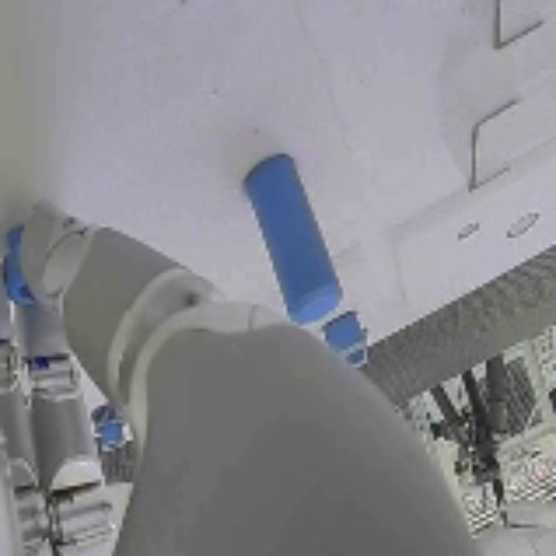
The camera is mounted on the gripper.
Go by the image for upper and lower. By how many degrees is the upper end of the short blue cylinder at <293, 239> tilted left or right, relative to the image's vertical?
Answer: left by 21°
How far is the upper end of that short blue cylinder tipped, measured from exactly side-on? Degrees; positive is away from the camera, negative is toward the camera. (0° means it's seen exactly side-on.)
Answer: 31
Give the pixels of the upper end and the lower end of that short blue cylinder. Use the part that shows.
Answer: <263, 161> and <322, 317>
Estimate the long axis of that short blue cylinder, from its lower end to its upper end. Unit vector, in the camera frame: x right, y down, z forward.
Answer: [-0.35, -0.81, 0.47]
